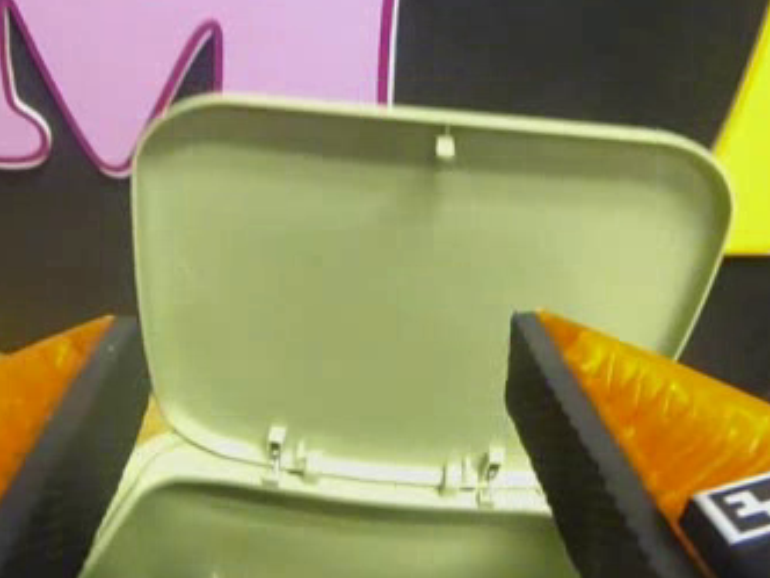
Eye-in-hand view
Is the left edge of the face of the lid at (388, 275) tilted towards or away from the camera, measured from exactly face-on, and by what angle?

away by 6°

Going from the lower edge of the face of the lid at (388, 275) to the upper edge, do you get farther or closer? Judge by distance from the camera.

closer

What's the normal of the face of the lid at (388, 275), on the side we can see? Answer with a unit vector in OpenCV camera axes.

x=-0.08, y=0.60, z=-0.80

